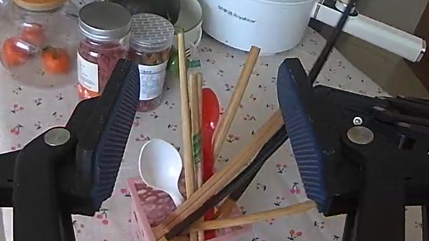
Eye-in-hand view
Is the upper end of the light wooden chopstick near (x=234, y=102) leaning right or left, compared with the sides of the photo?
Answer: Right.
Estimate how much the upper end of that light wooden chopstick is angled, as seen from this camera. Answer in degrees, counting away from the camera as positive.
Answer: -1
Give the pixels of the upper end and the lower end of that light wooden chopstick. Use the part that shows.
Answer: (x=256, y=46) and (x=211, y=157)
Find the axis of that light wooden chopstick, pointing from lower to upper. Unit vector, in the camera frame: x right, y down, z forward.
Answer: [0.38, -0.92, -0.08]
